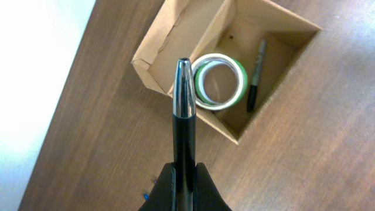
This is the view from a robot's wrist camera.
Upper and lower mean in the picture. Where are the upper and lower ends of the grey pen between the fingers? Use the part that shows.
column 184, row 58 and column 183, row 210
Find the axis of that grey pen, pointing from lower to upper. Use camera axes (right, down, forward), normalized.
[0.01, -0.97, -0.23]
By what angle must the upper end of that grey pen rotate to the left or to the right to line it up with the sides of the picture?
0 deg
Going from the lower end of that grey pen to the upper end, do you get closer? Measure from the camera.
Yes
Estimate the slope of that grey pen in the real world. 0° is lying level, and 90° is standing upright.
10 deg
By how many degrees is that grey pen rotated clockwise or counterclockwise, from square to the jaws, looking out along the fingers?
0 deg
